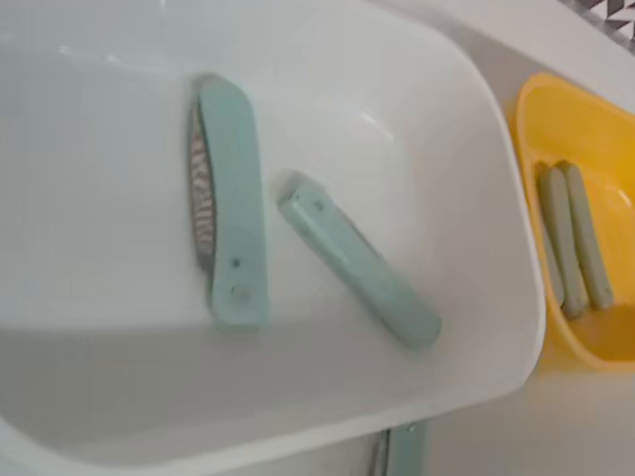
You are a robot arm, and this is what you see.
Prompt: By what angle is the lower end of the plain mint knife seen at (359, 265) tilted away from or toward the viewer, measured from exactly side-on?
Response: away from the viewer by 19°

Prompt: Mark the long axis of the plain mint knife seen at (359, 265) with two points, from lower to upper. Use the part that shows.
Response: (432, 347) and (284, 181)

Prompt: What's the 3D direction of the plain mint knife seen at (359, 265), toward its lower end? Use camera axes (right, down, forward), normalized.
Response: x=0.66, y=0.70, z=0.26

